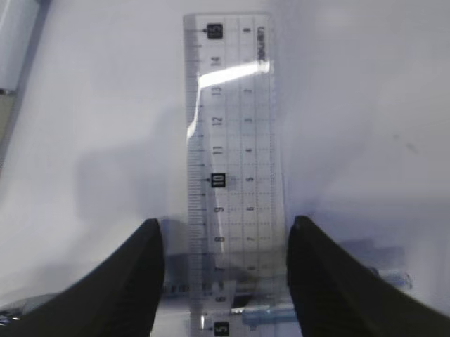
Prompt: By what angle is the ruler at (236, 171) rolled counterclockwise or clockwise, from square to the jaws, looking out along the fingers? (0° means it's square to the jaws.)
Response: 2 degrees counterclockwise.

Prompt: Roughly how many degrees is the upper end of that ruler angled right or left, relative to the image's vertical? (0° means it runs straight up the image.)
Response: 2 degrees left.

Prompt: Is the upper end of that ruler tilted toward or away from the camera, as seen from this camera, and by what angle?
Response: 8 degrees toward the camera.

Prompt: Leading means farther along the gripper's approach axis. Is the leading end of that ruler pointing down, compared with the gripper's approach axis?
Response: No.

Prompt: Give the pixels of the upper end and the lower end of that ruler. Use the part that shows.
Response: (231, 14) and (242, 336)

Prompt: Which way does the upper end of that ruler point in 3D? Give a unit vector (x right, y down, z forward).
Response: [-0.04, -0.99, -0.11]

